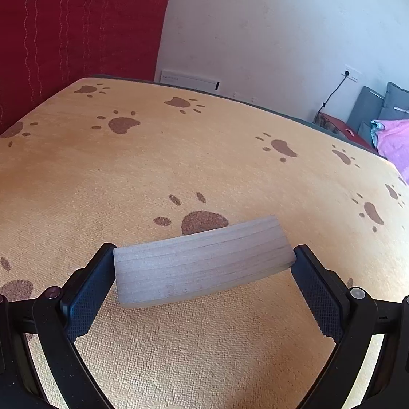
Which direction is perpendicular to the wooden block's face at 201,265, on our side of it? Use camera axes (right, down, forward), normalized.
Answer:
x=0.06, y=-0.52, z=-0.85
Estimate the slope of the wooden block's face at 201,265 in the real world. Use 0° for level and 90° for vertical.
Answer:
15 degrees.
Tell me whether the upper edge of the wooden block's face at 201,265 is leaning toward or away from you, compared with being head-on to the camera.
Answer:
Away.
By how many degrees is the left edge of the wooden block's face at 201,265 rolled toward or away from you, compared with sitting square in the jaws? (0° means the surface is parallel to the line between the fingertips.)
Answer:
3 degrees toward.
